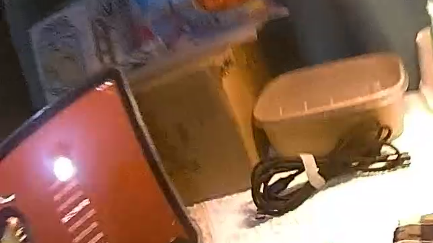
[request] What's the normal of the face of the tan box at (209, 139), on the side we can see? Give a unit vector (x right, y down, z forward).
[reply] [-0.25, 0.45, -0.86]
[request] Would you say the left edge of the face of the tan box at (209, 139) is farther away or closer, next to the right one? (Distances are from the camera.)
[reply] farther away
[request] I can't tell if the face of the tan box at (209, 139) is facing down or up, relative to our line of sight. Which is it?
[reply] down
